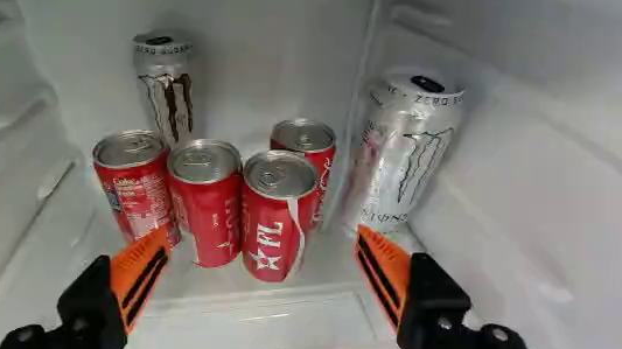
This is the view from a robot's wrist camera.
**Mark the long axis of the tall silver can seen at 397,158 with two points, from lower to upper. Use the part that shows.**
365,236 and 432,70

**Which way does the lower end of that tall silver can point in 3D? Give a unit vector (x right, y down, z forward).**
[-0.16, 0.82, 0.55]

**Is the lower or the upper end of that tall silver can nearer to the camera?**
the upper end

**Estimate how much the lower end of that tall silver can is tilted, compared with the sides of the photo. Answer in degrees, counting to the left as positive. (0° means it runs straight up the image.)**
22

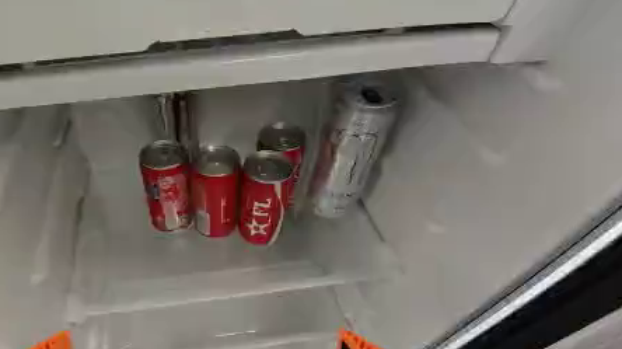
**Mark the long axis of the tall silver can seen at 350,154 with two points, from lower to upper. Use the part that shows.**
324,218 and 379,81

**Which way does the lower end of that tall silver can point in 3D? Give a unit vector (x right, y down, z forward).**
[-0.23, 0.83, 0.51]

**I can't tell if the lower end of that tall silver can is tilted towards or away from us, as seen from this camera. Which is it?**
away from us

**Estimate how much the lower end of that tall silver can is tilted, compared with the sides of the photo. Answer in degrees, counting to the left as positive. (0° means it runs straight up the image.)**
22

